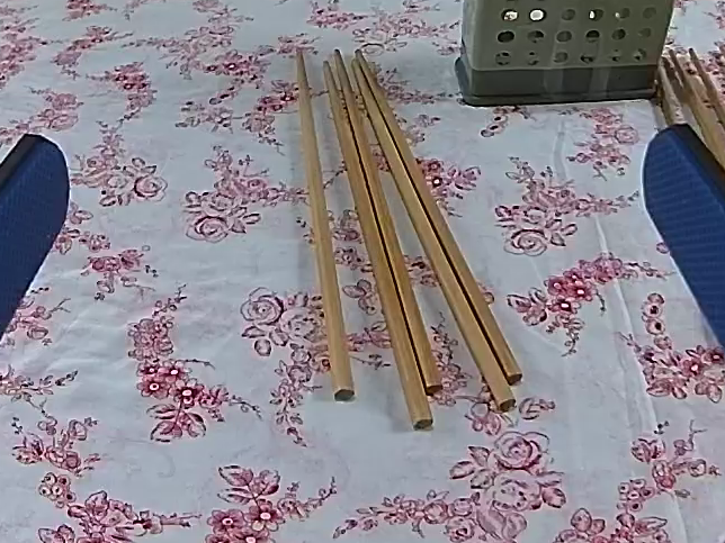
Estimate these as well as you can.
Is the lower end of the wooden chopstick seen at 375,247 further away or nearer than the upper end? nearer
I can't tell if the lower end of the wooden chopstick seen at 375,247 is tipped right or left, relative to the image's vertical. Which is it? right
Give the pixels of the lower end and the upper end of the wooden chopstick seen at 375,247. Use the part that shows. 425,428 and 327,61
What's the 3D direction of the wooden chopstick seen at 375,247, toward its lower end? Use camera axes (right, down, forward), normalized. [0.16, 0.71, -0.68]
